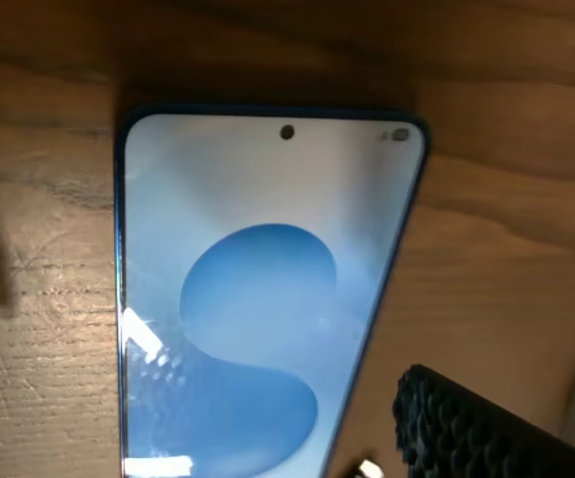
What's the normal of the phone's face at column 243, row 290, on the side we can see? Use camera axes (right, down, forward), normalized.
[0.39, 0.46, -0.80]
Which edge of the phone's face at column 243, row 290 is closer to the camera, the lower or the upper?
Upper.
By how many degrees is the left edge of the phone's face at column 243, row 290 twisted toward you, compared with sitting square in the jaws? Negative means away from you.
12
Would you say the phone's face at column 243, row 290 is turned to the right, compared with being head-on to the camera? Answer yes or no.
Yes.
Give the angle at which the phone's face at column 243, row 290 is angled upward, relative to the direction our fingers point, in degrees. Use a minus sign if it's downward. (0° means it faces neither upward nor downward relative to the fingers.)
-2
